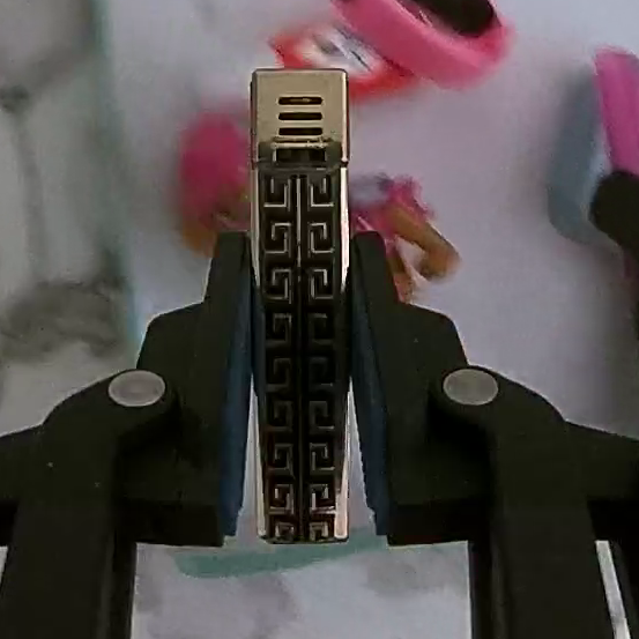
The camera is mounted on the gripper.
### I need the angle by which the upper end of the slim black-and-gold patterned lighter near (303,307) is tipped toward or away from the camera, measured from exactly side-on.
toward by 11 degrees

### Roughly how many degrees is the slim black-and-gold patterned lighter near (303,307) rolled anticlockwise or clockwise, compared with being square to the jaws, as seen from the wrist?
anticlockwise by 3 degrees

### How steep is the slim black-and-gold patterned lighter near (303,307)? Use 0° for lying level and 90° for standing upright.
9 degrees

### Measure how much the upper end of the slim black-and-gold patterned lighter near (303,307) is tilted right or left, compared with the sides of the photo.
left by 2 degrees

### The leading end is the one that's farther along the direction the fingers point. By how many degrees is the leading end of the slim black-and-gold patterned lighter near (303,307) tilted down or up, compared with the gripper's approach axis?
up by 66 degrees

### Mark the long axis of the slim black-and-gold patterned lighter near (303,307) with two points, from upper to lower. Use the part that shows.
(294,70) and (311,542)

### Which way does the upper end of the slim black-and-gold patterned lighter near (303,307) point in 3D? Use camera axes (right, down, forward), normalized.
(-0.04, -0.98, -0.19)

